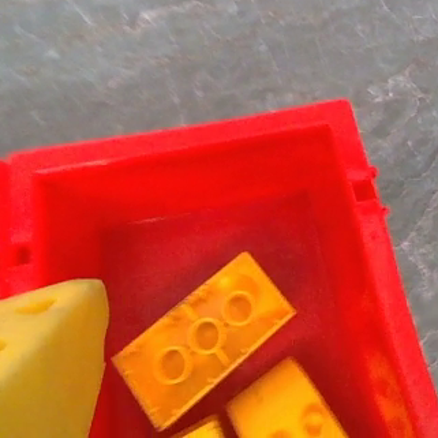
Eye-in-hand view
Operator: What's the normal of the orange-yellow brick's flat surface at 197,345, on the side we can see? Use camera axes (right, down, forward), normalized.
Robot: (-0.01, -0.30, -0.95)
